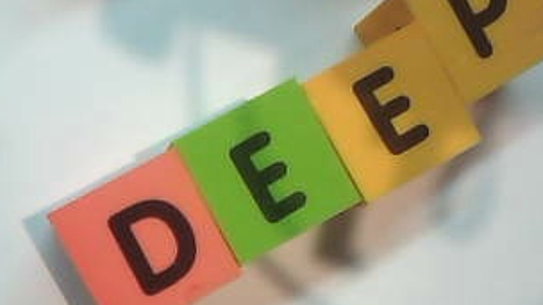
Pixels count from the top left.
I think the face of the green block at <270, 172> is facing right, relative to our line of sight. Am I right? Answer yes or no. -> yes
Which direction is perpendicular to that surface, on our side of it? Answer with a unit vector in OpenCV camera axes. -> (0.23, -0.14, -0.96)
